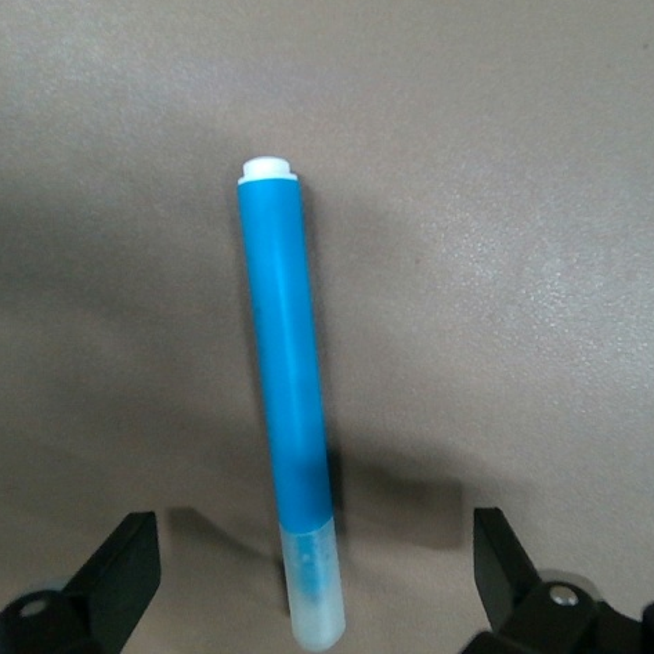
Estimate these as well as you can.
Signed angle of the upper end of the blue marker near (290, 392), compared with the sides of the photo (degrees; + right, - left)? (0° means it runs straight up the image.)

-6

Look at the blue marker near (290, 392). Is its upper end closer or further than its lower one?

Closer

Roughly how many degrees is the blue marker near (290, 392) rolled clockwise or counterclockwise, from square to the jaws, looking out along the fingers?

Counterclockwise by 4 degrees

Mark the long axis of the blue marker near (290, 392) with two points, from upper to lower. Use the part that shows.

(265, 157) and (320, 650)

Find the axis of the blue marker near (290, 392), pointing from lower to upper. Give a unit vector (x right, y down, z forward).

(-0.09, -0.98, -0.18)

